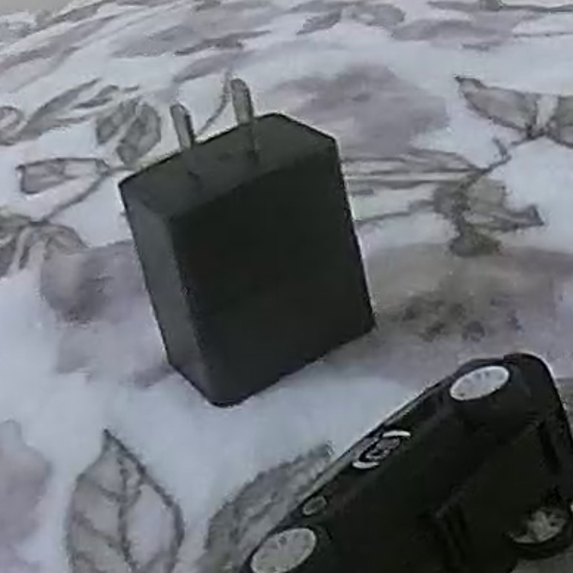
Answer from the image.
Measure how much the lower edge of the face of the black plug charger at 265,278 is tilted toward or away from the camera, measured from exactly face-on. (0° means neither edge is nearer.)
Away from the camera by 21 degrees.

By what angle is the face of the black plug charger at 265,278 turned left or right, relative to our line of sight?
Right by 28 degrees.

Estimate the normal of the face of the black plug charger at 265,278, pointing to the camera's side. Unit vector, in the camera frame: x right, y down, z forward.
(0.46, 0.33, -0.82)

